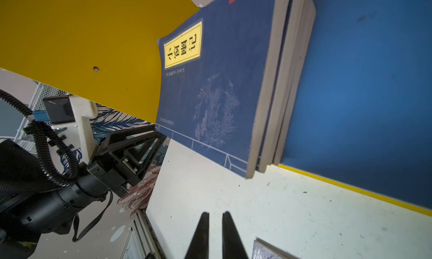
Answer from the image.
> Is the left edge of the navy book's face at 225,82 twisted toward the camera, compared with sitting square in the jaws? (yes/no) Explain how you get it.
Normal (right, down, forward): [-0.75, -0.06, -0.66]
Line between the fingertips: [1.00, 0.00, 0.01]
Result: no
